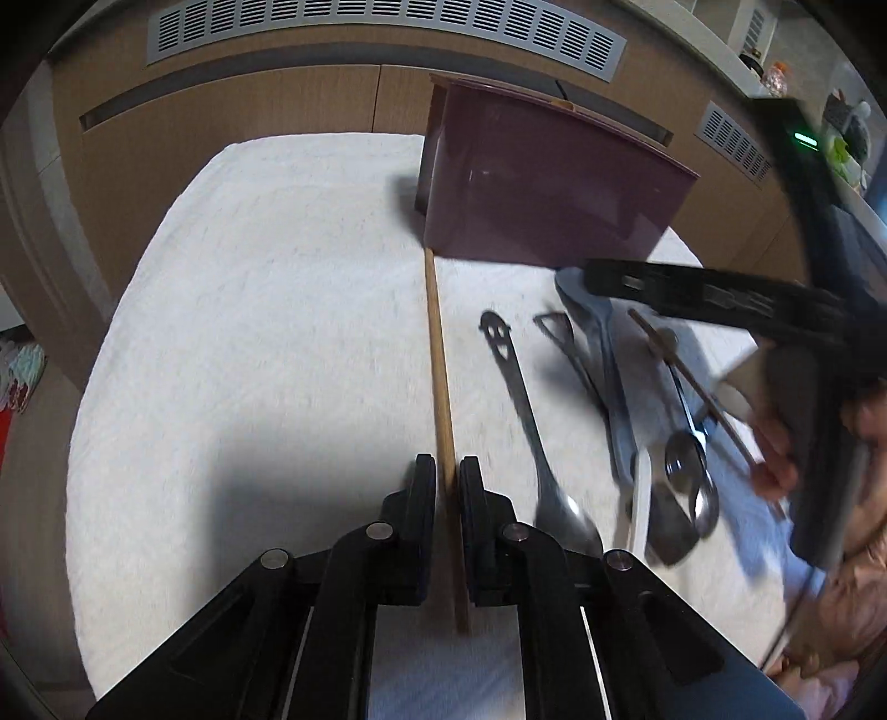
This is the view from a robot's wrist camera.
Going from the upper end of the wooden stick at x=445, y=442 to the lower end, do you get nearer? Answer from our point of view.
Yes
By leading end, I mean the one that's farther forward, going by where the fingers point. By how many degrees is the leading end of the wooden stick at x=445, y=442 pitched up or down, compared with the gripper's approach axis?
Up by 41°
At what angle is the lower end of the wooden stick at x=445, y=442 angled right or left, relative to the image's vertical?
Right by 5°
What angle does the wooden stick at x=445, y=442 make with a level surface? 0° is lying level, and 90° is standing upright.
0°
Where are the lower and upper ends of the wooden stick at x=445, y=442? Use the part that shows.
x=464, y=634 and x=428, y=247
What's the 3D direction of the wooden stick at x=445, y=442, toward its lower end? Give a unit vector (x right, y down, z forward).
(0.08, 0.81, -0.58)
